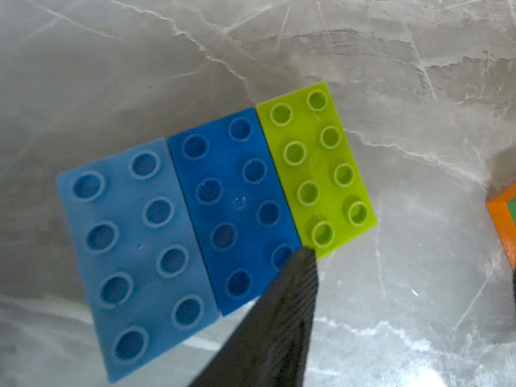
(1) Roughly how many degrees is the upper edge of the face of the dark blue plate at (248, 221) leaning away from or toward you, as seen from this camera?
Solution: away by 1 degree
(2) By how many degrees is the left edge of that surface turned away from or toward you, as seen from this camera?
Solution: toward by 5 degrees
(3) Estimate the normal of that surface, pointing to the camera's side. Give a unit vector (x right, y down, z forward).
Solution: [0.10, -0.06, -0.99]
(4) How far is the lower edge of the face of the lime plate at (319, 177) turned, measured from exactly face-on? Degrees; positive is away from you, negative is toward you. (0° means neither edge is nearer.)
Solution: -4
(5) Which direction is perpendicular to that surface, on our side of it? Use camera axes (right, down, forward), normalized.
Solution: [0.06, -0.04, -1.00]
